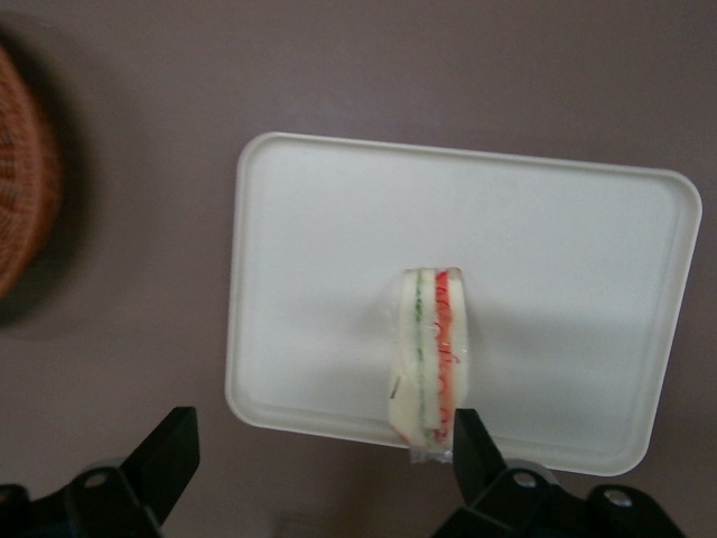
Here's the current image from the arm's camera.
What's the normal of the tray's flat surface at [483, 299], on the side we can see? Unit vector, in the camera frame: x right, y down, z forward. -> (-0.10, 0.14, -0.99)
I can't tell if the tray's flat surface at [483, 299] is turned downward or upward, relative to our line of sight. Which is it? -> down
